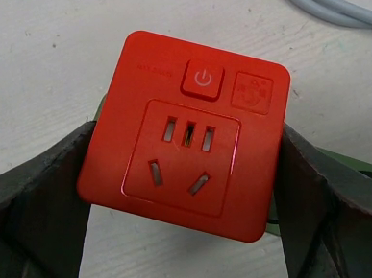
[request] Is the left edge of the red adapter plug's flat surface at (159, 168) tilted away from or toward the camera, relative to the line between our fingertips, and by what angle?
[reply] toward by 1°
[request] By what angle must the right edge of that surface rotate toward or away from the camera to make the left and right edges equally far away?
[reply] turn it away from the camera by 5°
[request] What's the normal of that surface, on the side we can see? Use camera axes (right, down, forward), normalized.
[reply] (-0.03, -0.12, -0.99)
